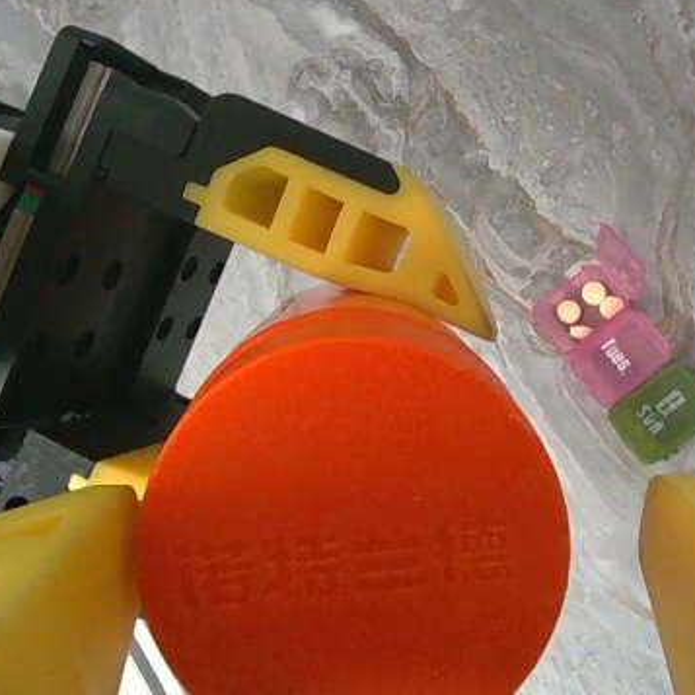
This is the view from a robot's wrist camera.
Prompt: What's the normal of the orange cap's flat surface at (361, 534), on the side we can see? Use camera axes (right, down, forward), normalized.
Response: (-0.02, 0.15, -0.99)

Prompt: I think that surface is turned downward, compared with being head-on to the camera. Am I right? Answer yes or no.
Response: Yes

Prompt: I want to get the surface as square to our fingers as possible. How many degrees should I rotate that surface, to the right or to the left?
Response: Turn it left by 2°

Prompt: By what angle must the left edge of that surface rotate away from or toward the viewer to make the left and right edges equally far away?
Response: 0°

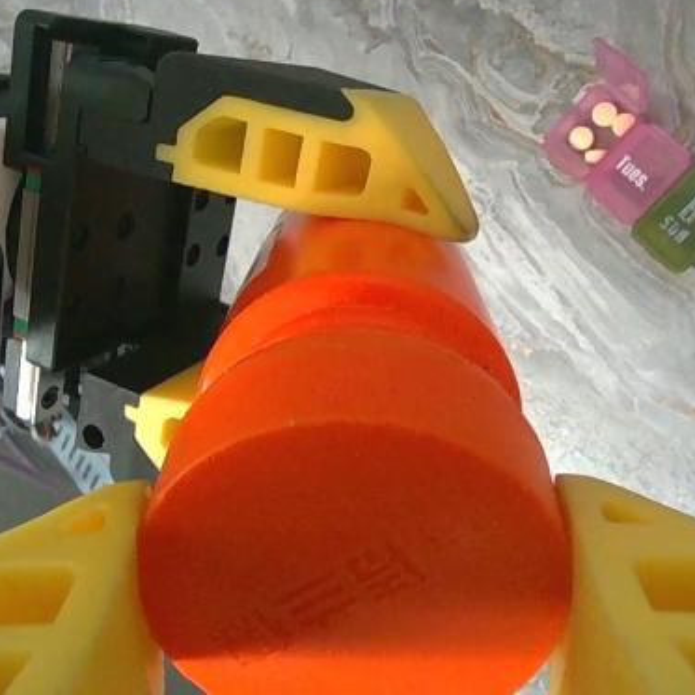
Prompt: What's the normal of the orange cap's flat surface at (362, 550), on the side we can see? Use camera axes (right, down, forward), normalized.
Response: (0.00, 0.45, -0.89)

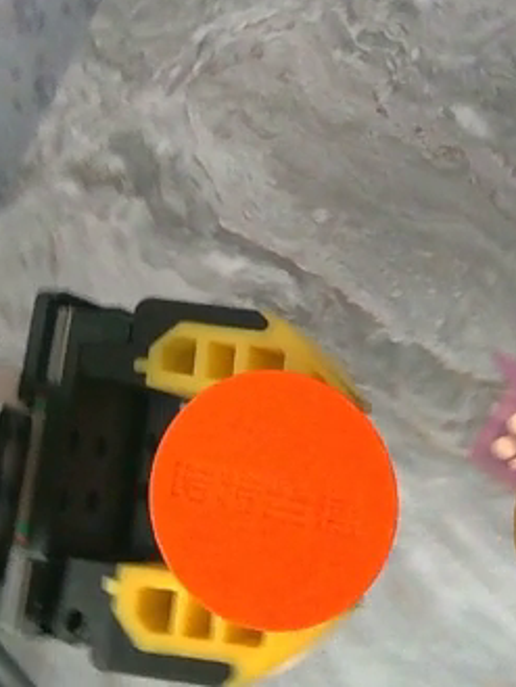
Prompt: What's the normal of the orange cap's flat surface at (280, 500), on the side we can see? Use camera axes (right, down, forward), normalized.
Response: (-0.06, -0.15, -0.99)

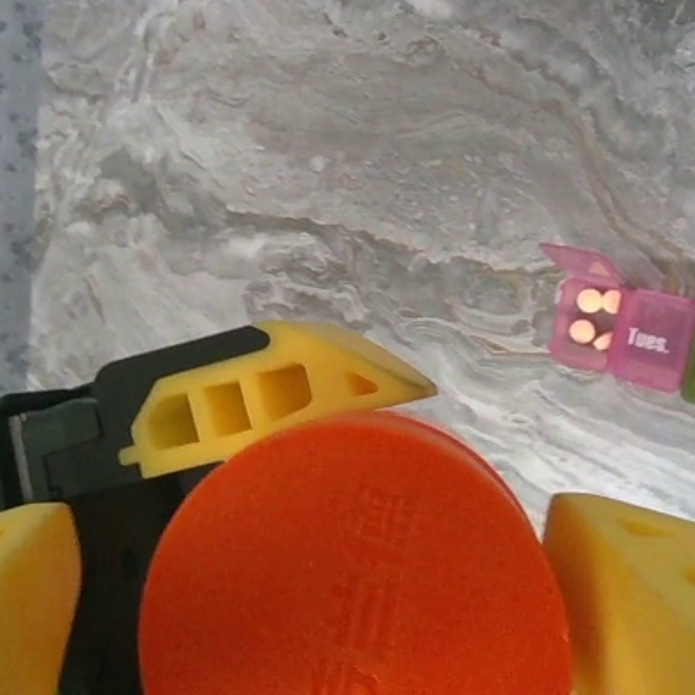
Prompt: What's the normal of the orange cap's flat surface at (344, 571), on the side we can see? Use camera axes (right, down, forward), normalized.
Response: (-0.15, -0.03, -0.99)

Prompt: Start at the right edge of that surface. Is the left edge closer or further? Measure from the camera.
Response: Further

